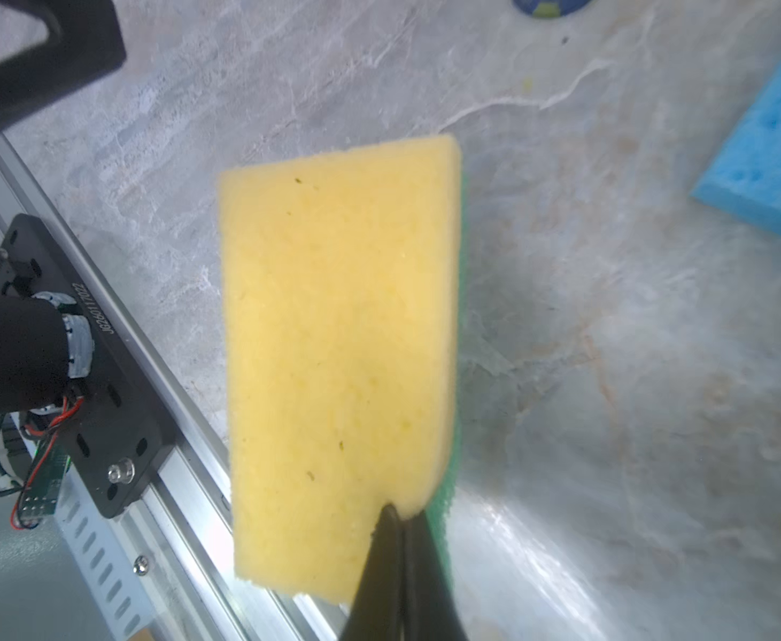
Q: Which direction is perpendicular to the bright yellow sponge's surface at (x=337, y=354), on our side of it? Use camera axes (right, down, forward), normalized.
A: x=-0.41, y=0.03, z=-0.91
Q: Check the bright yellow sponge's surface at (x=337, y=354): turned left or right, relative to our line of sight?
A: left
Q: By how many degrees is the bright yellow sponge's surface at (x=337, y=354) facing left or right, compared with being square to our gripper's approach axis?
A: 25 degrees left
